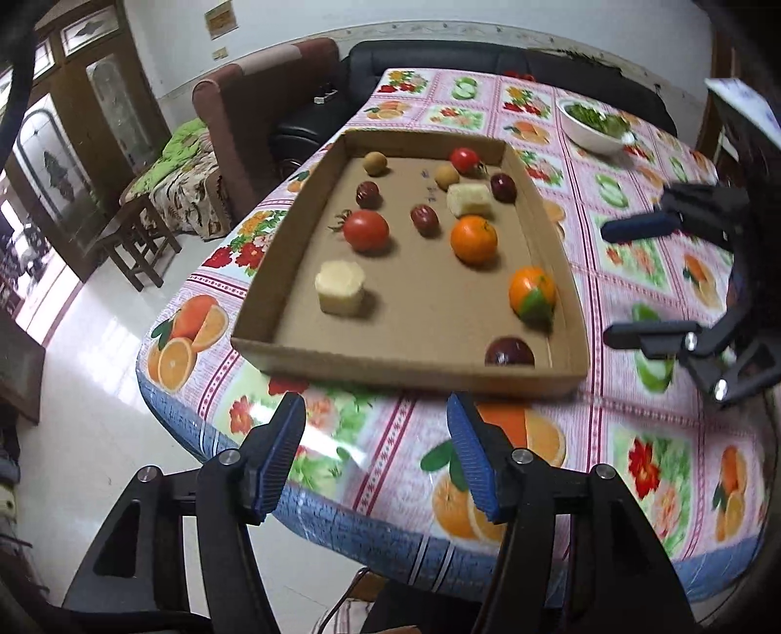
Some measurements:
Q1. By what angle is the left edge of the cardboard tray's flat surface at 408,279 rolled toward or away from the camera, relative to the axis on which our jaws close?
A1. 6° away from the camera

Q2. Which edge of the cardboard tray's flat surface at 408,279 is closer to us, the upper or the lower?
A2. the lower edge

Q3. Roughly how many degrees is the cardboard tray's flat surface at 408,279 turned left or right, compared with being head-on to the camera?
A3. 0°

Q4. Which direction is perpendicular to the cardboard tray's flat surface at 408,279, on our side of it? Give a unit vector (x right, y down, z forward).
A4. [-0.05, -0.56, -0.82]

